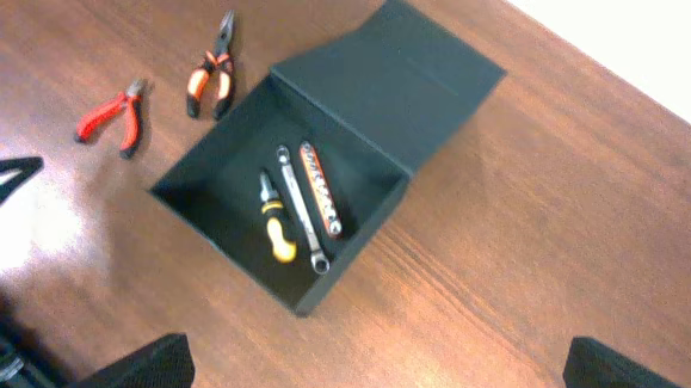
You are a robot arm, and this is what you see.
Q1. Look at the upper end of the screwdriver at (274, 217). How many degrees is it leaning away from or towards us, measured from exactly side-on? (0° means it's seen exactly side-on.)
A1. 26° away

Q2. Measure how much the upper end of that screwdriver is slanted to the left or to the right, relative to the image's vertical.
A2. 14° left

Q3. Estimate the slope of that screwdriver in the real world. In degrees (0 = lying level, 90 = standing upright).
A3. 8°

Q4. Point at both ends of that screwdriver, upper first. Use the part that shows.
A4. (263, 171) and (285, 263)

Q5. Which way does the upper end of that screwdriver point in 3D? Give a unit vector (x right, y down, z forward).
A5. [-0.28, -0.85, 0.44]

